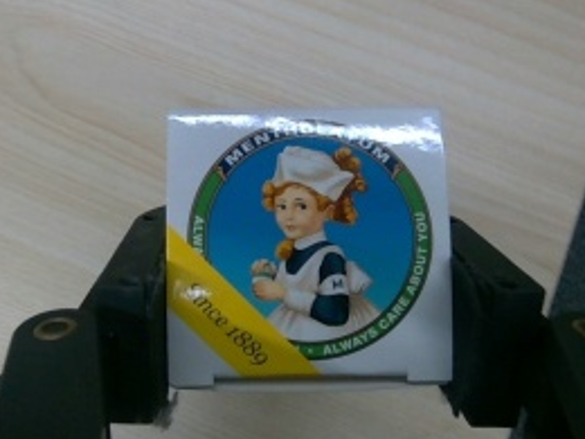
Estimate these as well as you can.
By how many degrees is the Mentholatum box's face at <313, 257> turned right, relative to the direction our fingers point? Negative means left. -1
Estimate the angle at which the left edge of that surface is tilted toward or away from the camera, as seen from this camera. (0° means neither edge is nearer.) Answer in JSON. {"direction": "toward", "degrees": 7}
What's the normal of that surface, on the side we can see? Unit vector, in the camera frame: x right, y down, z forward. x=0.08, y=-0.11, z=-0.99
